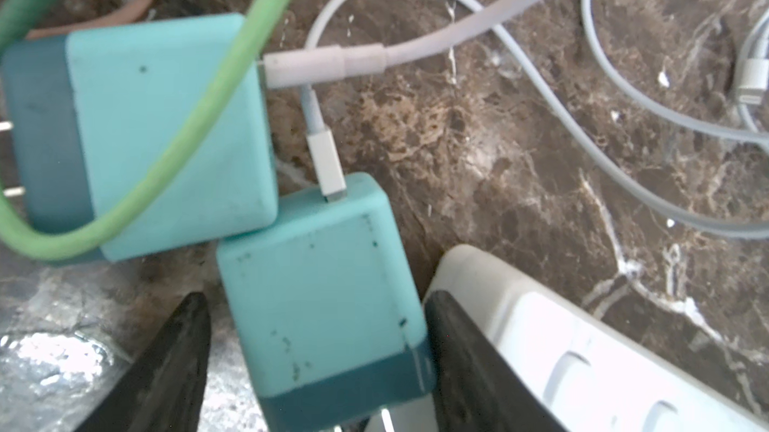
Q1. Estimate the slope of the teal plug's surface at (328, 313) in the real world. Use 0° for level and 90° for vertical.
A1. 13 degrees

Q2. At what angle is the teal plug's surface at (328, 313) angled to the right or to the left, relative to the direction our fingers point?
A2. 4 degrees to the right

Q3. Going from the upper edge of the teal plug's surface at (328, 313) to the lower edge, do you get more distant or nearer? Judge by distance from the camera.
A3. more distant

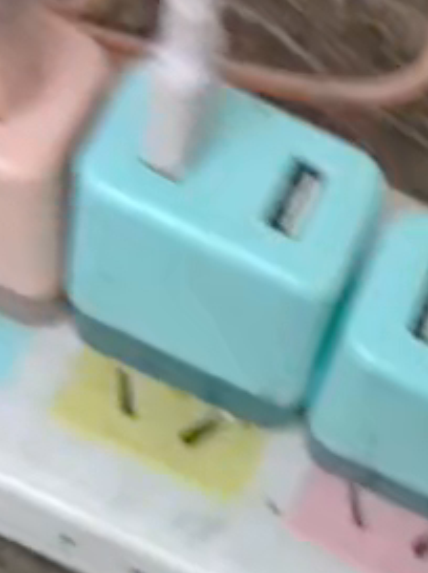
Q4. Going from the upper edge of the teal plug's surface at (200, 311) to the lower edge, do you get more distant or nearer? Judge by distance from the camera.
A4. more distant

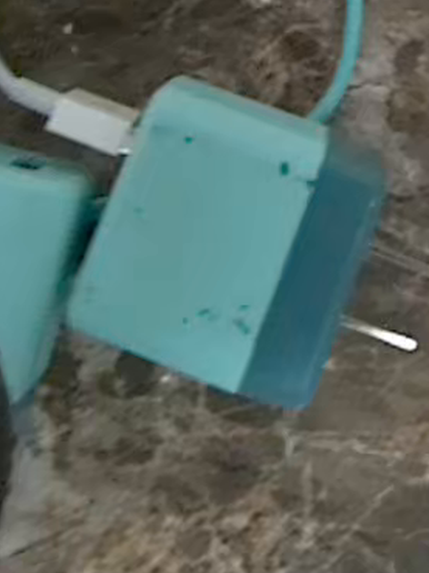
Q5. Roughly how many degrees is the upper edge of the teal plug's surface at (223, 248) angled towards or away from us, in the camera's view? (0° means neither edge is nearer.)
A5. 11 degrees towards us

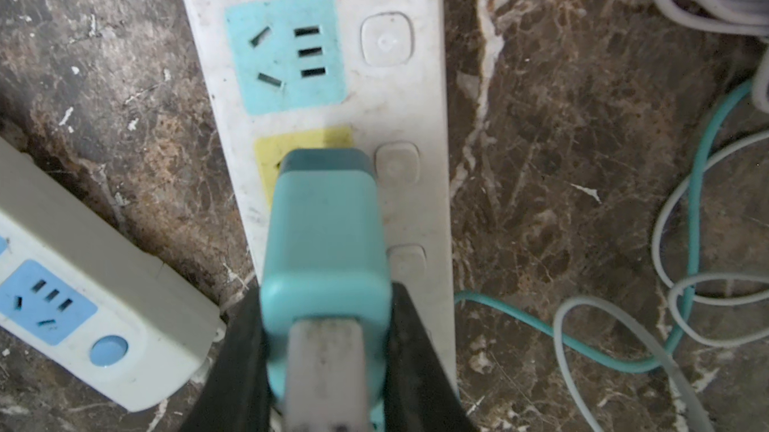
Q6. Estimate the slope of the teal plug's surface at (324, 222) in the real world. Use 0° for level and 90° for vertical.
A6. 84 degrees

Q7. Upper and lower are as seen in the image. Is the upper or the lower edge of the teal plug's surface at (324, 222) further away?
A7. the upper edge

